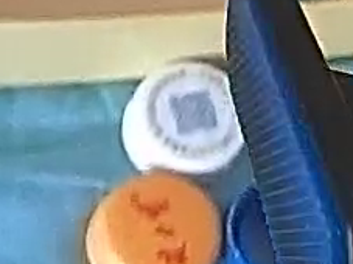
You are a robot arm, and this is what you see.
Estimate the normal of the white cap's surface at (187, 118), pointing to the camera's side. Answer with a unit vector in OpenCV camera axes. [0.23, -0.35, -0.91]
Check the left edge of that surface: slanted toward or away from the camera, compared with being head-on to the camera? toward
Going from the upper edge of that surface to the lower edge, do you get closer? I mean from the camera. yes
